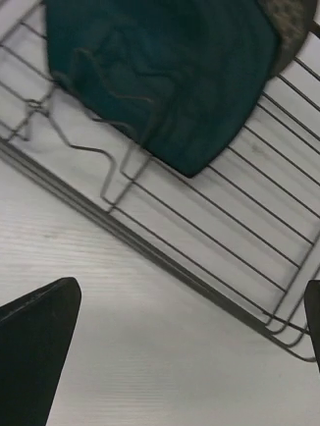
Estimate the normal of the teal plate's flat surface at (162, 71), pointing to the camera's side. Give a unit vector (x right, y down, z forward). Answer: (-0.53, 0.65, -0.54)
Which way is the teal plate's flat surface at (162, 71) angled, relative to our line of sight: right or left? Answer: left
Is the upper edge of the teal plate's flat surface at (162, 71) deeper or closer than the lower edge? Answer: closer
